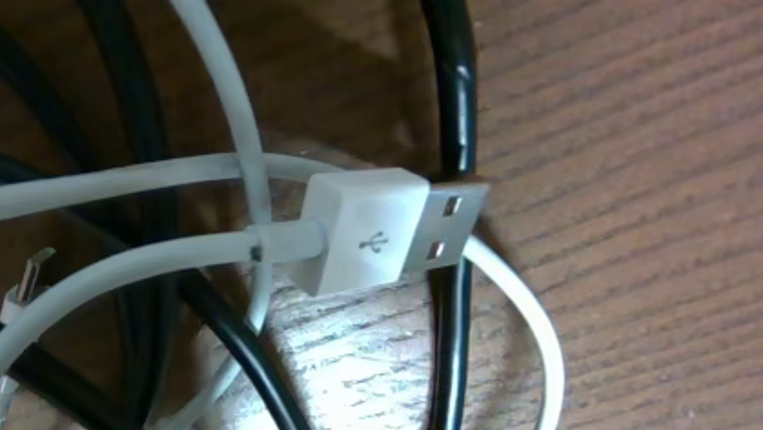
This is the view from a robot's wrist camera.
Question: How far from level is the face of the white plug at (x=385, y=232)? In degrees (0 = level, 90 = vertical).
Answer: 27°

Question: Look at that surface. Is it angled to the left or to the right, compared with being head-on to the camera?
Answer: to the right

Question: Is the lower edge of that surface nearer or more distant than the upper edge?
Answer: more distant

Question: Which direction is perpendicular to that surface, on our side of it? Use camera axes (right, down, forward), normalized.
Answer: [0.65, 0.39, -0.65]

